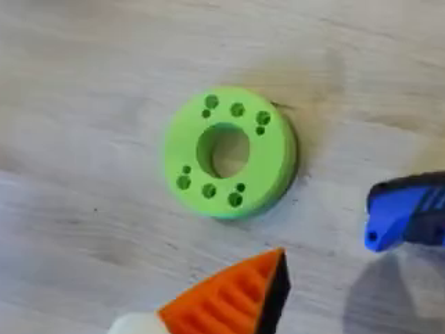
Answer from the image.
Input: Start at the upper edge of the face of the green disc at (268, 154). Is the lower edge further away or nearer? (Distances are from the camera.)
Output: nearer
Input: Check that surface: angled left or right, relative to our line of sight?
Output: left
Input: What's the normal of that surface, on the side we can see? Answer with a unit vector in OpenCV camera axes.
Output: x=-0.43, y=-0.20, z=-0.88
